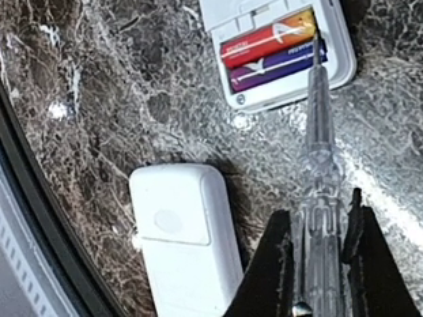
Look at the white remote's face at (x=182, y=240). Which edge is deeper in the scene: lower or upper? the lower edge
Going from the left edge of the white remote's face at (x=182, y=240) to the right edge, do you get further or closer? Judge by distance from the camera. closer
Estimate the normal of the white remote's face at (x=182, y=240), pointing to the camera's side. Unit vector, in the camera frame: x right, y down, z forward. x=-0.65, y=0.15, z=-0.75
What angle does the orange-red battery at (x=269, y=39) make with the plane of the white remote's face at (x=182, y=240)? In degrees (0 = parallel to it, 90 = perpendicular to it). 0 degrees
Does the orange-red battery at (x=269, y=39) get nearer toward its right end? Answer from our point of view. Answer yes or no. yes
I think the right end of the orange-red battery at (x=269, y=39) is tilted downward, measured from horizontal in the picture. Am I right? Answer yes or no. no
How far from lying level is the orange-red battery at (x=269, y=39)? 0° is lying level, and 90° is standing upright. 1 degree
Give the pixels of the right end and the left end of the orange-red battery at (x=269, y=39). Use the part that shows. (x=316, y=20) and (x=221, y=58)
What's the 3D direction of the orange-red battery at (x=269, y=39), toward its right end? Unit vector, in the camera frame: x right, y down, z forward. x=0.73, y=-0.18, z=-0.66
